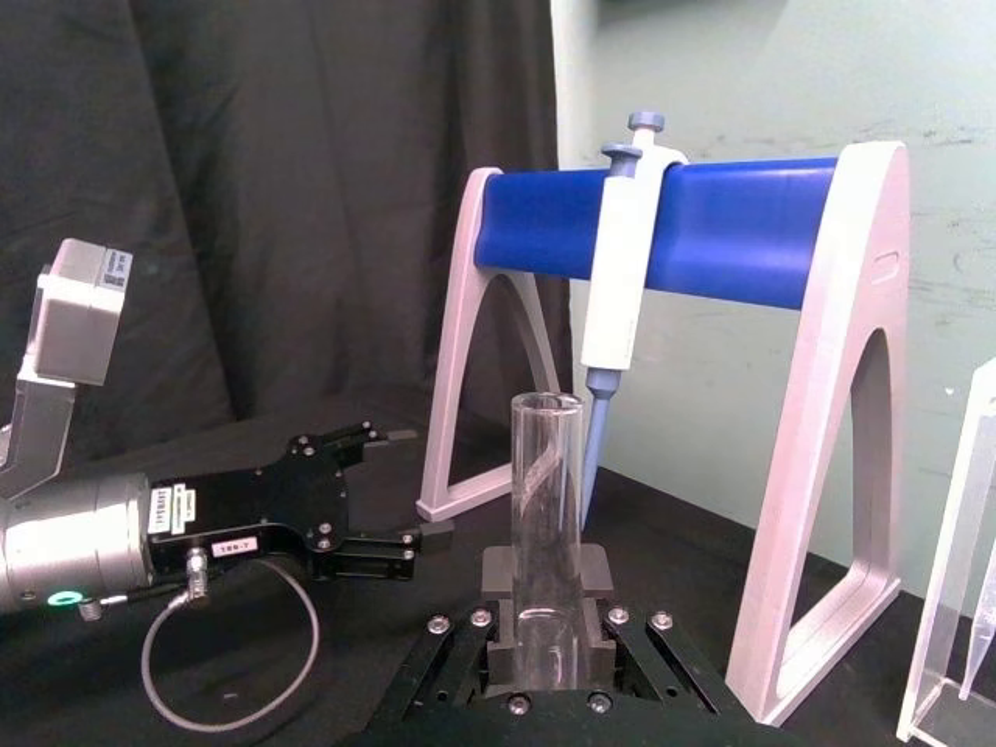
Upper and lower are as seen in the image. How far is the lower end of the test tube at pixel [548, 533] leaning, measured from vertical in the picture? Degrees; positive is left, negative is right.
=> -2
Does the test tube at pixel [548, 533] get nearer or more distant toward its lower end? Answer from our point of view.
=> more distant
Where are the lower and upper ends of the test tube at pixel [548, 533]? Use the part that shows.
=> [553, 691] and [543, 392]
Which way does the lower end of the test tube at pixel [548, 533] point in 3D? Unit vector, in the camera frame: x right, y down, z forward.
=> [0.04, 0.99, 0.13]
